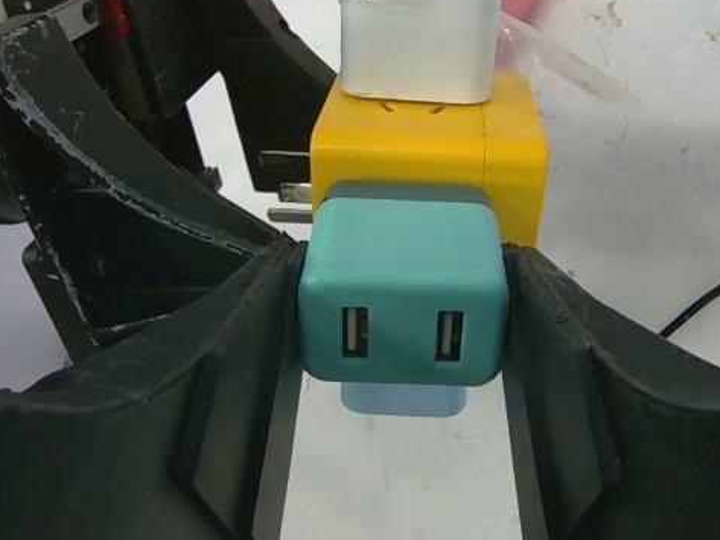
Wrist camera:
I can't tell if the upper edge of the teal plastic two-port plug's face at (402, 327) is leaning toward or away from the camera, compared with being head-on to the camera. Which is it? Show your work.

Normal (right, down, forward): x=-0.08, y=0.42, z=-0.90
Result: Toward

